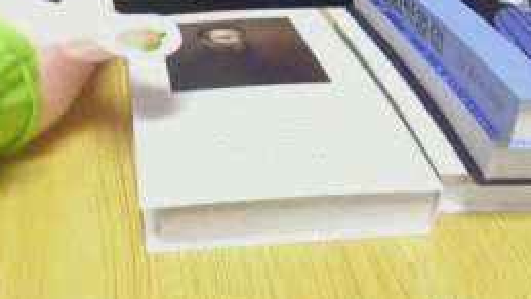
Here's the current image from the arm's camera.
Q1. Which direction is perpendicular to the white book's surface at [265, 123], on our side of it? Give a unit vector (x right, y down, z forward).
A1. x=0.00, y=-0.81, z=-0.59

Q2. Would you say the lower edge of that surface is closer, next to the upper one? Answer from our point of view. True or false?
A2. True.

